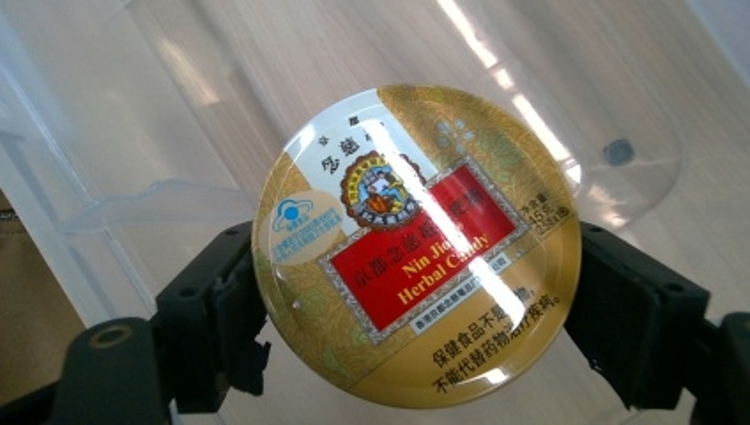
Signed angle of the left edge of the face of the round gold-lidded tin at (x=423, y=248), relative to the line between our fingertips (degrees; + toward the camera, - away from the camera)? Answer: -1
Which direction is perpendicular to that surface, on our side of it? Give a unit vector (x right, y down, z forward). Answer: (0.00, -0.20, -0.98)
